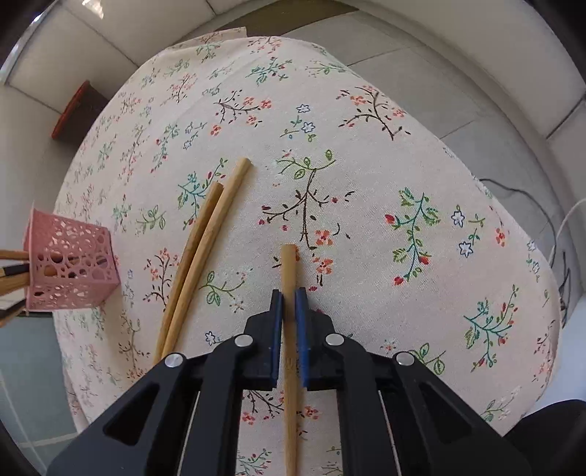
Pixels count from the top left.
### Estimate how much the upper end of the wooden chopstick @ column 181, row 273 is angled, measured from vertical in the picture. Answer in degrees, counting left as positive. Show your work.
Ends: upper column 219, row 182; lower column 155, row 365
Result: -19

